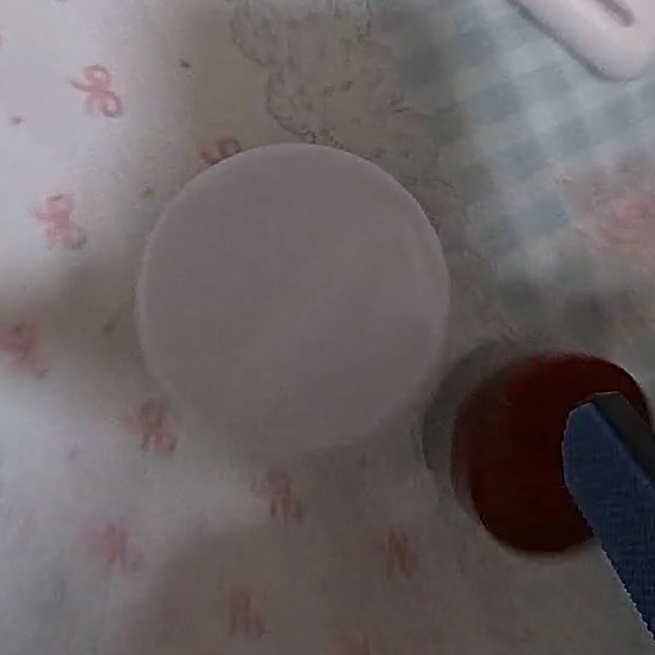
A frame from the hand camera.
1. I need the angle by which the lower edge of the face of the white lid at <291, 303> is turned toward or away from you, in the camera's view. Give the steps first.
Normal (right, down, forward): x=0.16, y=0.11, z=-0.98
Result: 5 degrees away from me
